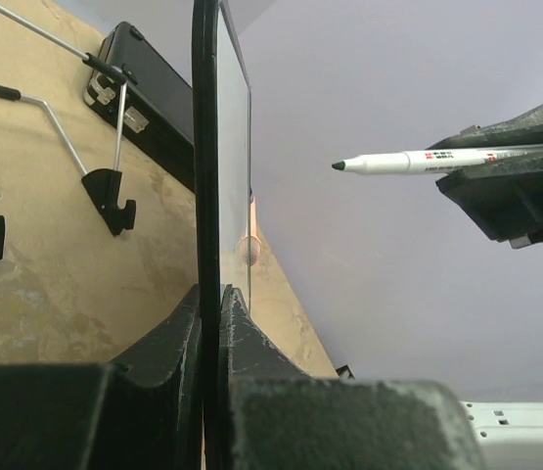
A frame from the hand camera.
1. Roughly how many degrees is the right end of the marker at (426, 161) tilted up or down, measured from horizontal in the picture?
up by 5 degrees
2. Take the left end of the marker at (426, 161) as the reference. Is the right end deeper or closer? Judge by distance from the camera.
deeper
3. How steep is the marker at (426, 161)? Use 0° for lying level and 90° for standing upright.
43 degrees
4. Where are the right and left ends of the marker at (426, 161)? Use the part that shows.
(542, 151) and (332, 168)
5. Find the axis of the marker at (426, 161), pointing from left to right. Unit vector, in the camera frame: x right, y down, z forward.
x=0.91, y=-0.13, z=0.39
